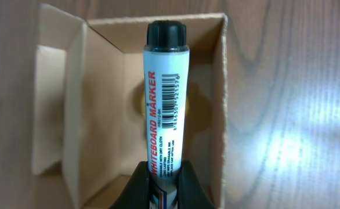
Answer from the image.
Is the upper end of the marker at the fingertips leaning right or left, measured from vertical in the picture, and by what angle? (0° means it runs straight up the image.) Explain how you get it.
Ends: upper (166, 20); lower (165, 208)
Result: 0°

